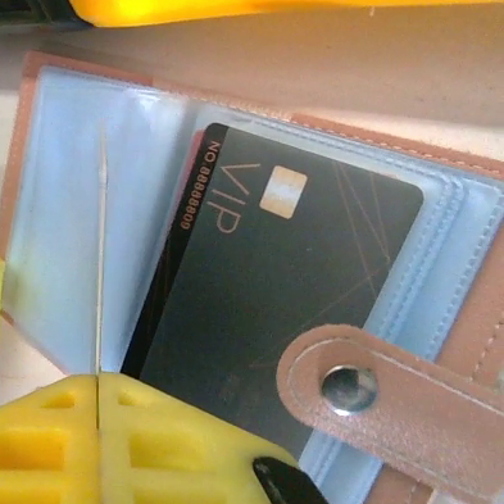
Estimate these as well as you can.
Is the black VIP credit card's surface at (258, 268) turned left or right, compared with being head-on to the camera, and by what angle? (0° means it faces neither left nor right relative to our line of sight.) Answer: left by 25°
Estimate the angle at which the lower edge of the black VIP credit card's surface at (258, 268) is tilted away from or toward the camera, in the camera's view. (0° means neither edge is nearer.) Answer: away by 4°
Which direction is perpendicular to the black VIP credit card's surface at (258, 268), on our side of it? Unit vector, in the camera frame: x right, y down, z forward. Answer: [-0.44, 0.04, -0.90]
